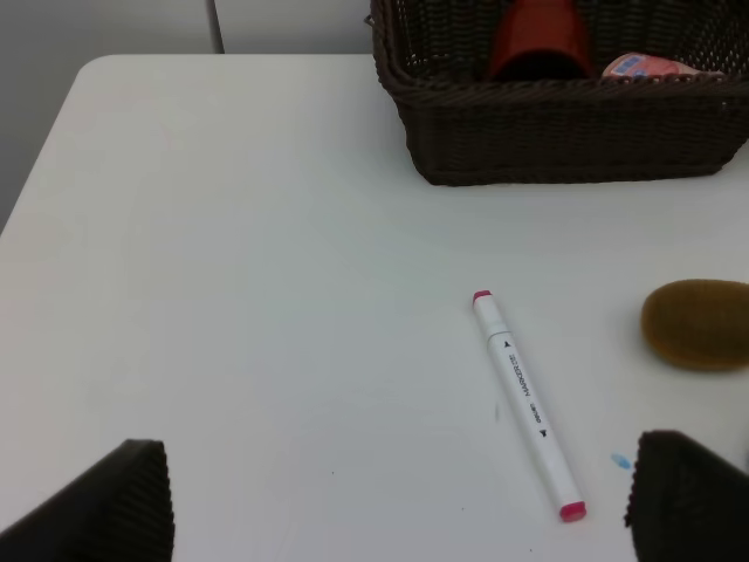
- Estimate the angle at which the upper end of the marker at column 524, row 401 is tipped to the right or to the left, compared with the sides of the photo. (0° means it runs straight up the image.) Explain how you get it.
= Ends: upper column 478, row 292; lower column 576, row 520
Result: Left by 23°.
